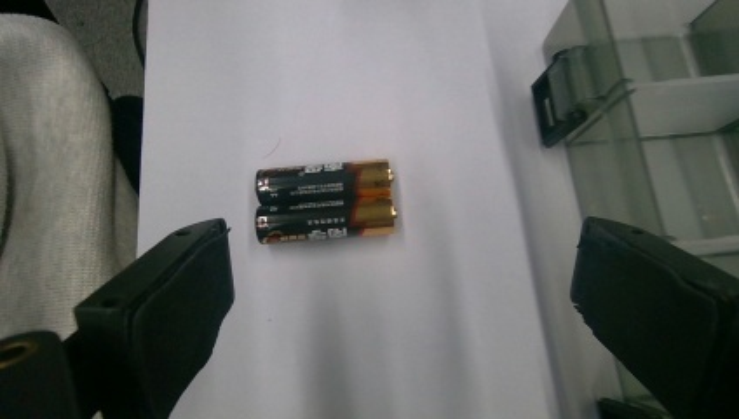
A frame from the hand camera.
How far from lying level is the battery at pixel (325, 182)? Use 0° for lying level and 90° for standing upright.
1°
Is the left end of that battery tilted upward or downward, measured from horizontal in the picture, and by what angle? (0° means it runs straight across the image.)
downward by 5°
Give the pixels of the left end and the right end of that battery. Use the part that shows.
(255, 188) and (393, 176)
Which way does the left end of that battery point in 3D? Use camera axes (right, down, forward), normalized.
[-1.00, 0.08, 0.00]
